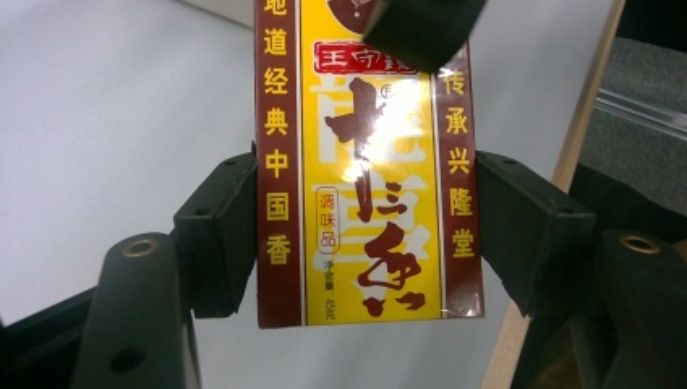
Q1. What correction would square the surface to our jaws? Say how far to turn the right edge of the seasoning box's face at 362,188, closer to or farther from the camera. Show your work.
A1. Normal (right, down, forward): x=0.11, y=-0.09, z=-0.99
Line between the fingertips: x=1.00, y=0.00, z=0.00
Result: turn it closer to the camera by 6°

